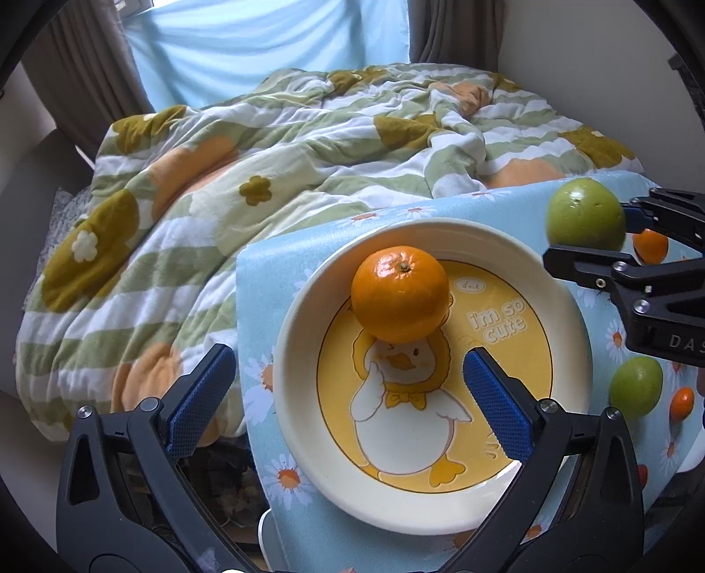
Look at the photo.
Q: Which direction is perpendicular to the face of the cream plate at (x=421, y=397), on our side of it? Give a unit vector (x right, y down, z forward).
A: (-0.09, -0.46, -0.88)
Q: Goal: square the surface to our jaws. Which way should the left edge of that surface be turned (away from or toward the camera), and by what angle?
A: Turn it toward the camera by 7°
